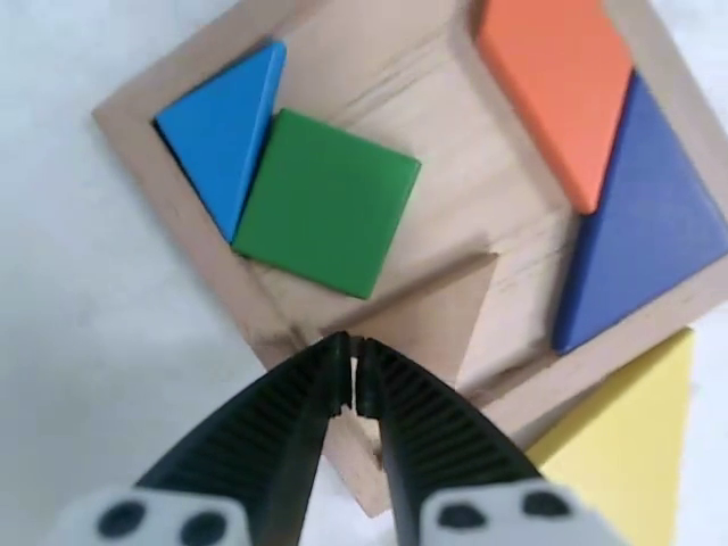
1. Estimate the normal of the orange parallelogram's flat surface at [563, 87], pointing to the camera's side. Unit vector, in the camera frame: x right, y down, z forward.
[0.01, 0.11, -0.99]
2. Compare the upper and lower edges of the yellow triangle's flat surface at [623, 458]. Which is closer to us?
Upper.
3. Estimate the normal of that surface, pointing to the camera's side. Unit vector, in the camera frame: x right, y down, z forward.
[-0.04, 0.11, -0.99]
